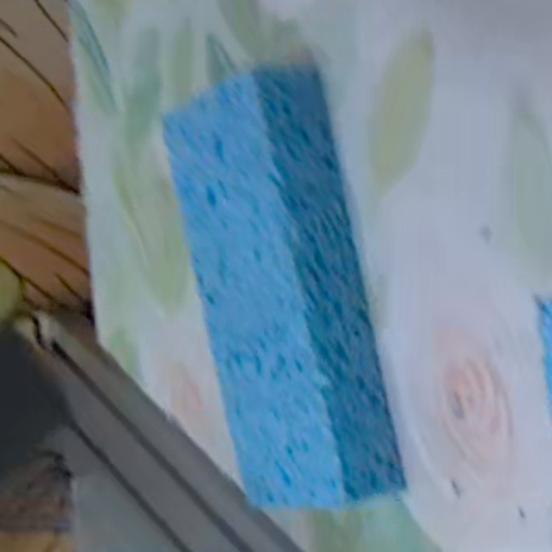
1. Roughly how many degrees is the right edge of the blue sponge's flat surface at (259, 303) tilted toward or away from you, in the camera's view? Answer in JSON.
{"direction": "toward", "degrees": 71}
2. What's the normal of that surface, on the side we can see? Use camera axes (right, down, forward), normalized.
[-0.93, 0.13, -0.33]
